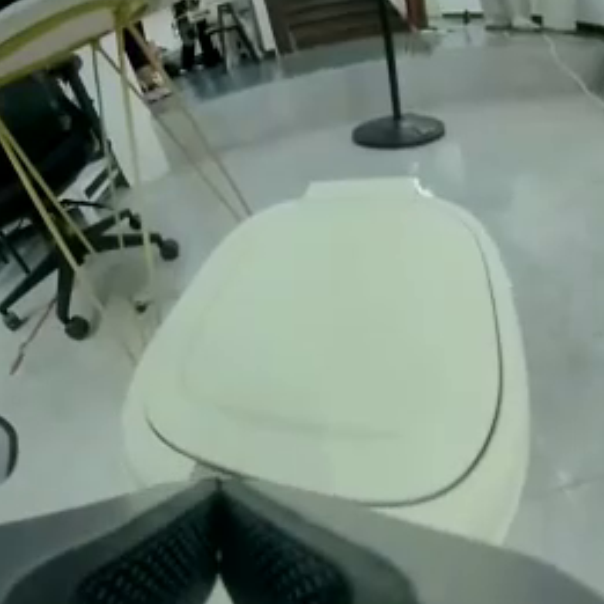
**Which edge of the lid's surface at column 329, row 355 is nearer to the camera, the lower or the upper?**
Lower

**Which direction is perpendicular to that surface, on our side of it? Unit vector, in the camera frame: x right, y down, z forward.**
x=-0.14, y=-0.69, z=-0.71

